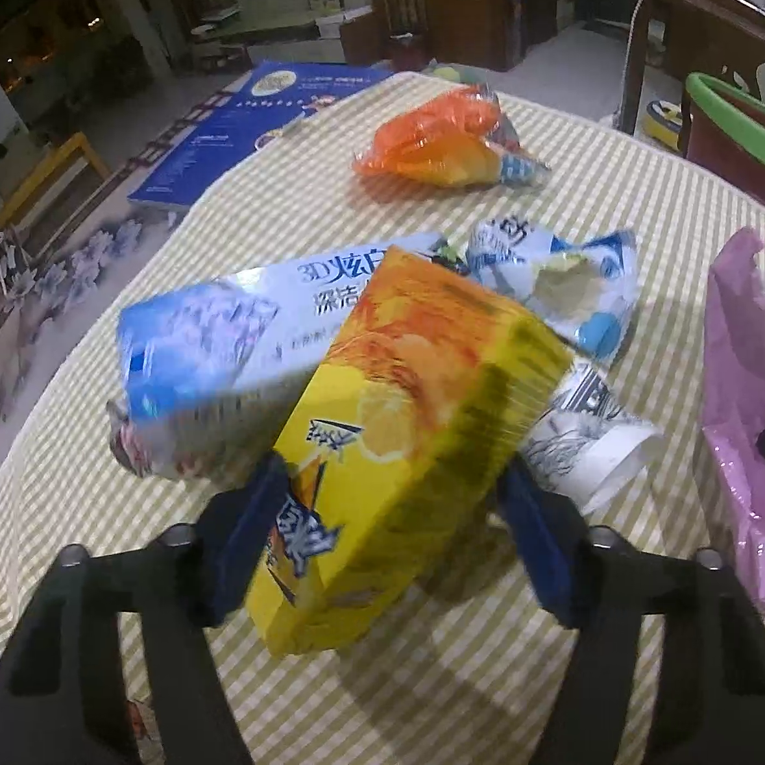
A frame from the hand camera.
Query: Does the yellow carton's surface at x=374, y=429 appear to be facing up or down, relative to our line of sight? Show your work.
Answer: Normal (right, down, forward): (-0.59, -0.24, -0.77)
Result: up
